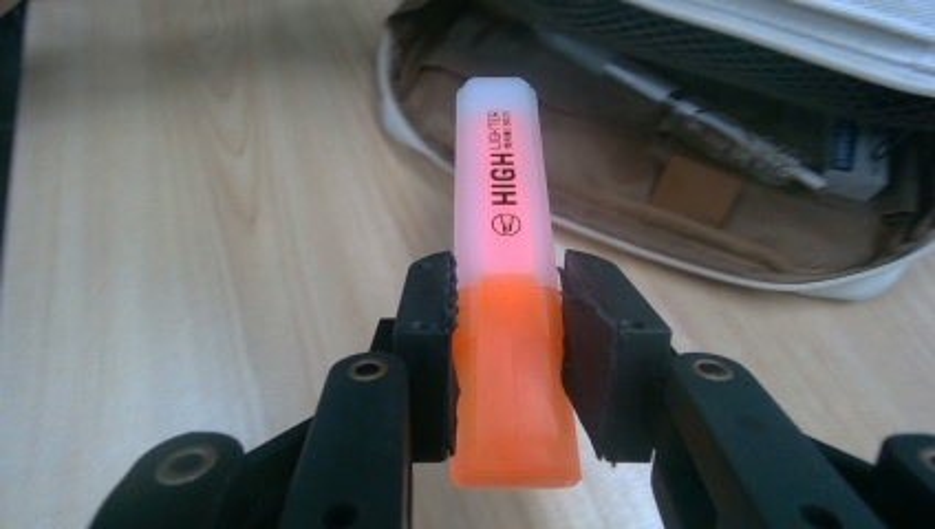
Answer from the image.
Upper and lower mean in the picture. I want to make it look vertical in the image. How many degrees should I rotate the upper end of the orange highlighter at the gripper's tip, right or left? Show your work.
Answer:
Ends: upper <489, 76>; lower <518, 487>
Result: Turn it 4° right
